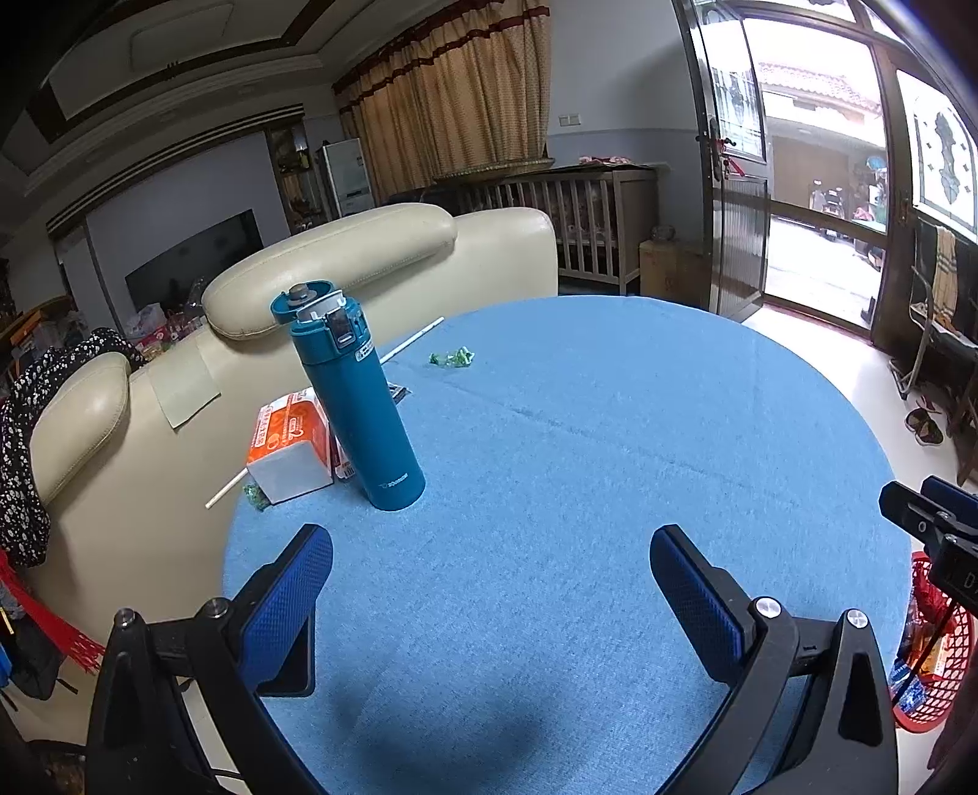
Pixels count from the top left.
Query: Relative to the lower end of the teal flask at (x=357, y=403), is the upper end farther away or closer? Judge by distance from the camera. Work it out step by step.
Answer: Ends: upper (x=315, y=296); lower (x=406, y=507)
Axis, lower to upper (right, down, forward): x=-0.15, y=-0.80, z=-0.58
Result: Closer
